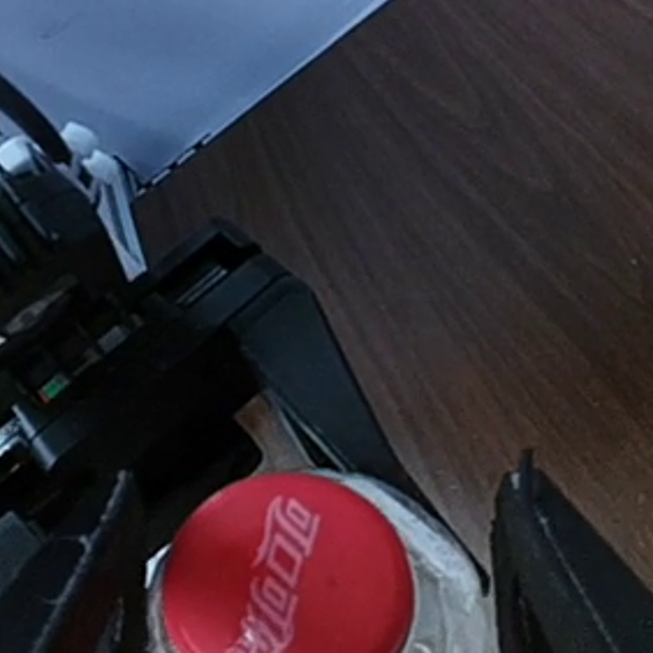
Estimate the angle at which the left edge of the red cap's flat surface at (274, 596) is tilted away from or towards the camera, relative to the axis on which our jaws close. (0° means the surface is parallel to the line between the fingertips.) Away by 5°.
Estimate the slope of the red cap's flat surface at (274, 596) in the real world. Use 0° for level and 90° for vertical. 24°.
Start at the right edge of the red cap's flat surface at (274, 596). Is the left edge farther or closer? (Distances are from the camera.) Farther.
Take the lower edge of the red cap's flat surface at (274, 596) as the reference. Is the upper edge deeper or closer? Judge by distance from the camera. Deeper.
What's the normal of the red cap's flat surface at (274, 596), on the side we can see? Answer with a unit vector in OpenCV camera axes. [-0.08, -0.47, -0.88]
